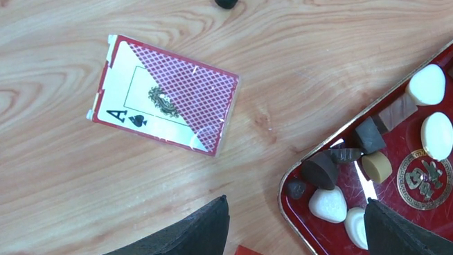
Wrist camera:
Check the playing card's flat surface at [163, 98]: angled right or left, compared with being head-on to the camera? left
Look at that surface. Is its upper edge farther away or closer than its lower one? farther away
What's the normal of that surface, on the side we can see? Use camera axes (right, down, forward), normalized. x=-0.08, y=-0.10, z=-0.99
